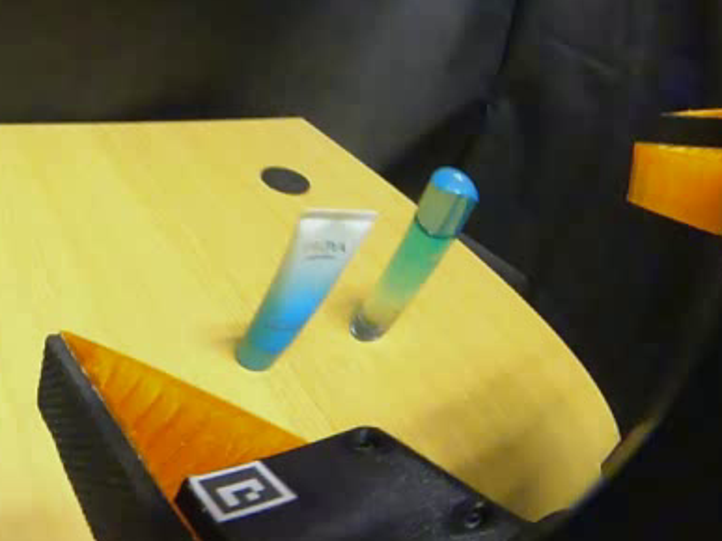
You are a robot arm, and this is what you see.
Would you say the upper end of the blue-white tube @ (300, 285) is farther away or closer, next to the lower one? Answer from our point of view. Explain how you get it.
Ends: upper (345, 200); lower (246, 367)
Axis, lower to upper (right, down, forward): x=0.41, y=-0.75, z=-0.51
Result: Closer
